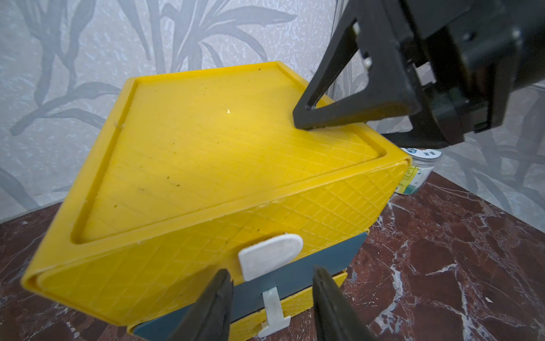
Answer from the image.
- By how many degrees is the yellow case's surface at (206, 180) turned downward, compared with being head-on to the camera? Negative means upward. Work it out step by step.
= Normal (right, down, forward): (0.02, -0.74, -0.68)
Result: -46
